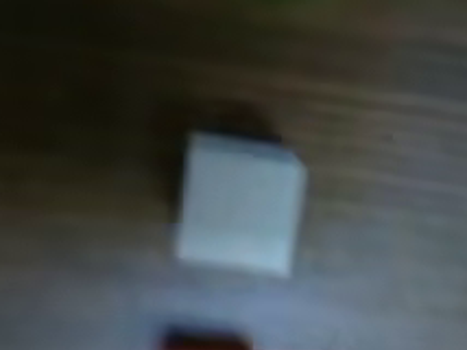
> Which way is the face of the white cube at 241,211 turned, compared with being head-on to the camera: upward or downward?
down
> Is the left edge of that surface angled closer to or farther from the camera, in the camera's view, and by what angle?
4 deg closer
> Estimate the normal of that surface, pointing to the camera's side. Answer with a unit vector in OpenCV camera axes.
[0.05, 0.27, -0.96]
